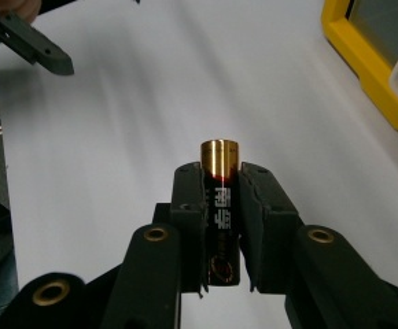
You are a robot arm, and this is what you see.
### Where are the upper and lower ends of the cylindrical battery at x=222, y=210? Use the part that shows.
x=219, y=140 and x=225, y=285

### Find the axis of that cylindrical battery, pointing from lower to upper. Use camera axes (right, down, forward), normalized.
(-0.02, -0.94, 0.34)

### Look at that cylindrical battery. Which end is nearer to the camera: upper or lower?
Lower

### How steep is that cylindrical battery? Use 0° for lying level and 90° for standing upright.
5°

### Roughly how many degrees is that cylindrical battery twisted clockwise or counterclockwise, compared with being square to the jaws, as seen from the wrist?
CCW by 1°

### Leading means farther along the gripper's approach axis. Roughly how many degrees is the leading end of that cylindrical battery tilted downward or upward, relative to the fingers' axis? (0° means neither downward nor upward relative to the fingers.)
Up by 52°

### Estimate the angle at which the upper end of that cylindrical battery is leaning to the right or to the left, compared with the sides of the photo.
Left by 3°

